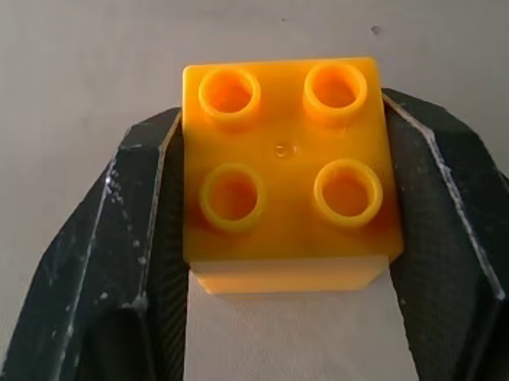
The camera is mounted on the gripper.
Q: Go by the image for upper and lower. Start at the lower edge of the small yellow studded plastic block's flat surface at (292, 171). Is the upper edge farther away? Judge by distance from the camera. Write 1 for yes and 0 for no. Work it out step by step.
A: Normal (right, down, forward): x=-0.09, y=-0.23, z=-0.97
Result: 1
